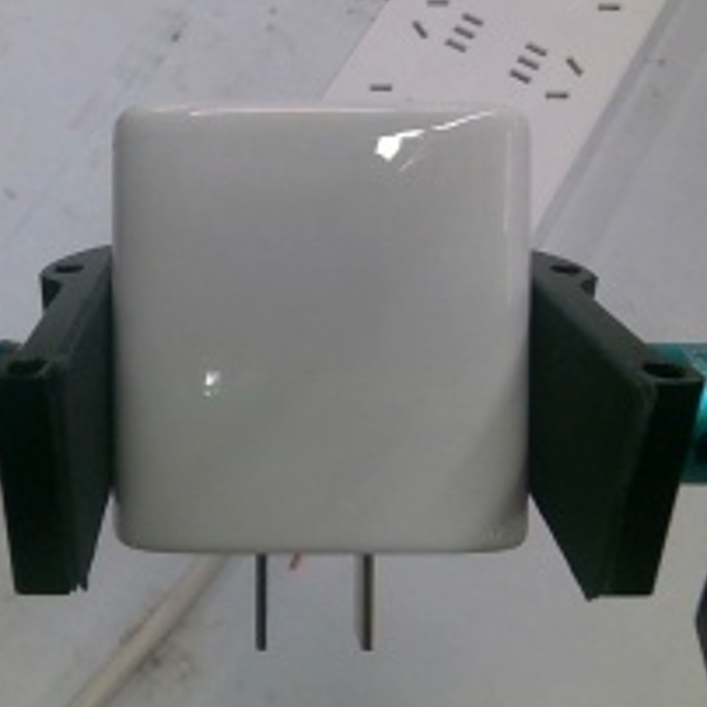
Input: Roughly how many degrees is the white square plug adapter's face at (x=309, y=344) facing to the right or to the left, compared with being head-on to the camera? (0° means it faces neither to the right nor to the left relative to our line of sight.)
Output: 3° to the right
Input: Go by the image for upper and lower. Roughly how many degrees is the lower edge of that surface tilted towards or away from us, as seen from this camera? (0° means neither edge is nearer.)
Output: 6° away from us
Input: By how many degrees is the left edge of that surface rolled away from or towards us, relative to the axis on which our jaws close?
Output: 2° away from us
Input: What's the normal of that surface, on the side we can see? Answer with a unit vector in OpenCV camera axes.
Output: [0.11, 0.11, -0.99]
